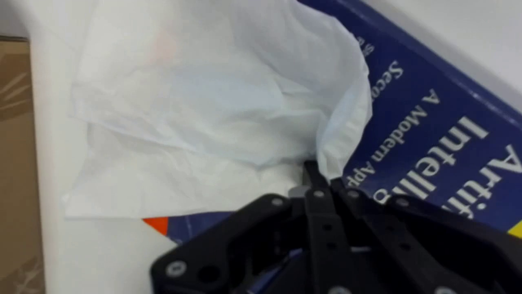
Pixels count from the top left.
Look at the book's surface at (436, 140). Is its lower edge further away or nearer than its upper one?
further away
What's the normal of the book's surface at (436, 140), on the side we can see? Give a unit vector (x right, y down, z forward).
[-0.26, 0.27, -0.93]
